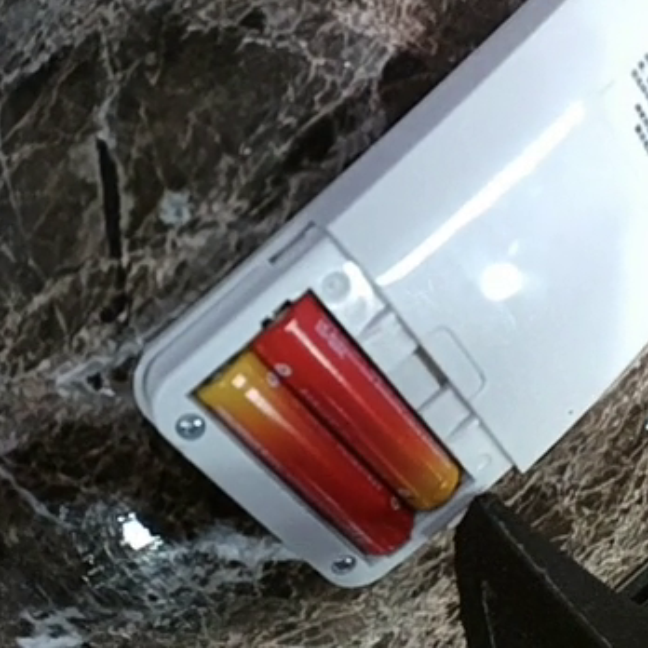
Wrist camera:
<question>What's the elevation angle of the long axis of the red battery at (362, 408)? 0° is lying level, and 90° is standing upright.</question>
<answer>0 deg</answer>
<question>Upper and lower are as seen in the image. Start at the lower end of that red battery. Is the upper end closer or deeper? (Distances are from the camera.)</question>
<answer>closer</answer>
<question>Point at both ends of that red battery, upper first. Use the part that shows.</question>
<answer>(281, 313) and (444, 503)</answer>
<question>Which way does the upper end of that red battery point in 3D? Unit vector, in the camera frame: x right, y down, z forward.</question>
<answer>(-0.59, -0.70, -0.41)</answer>
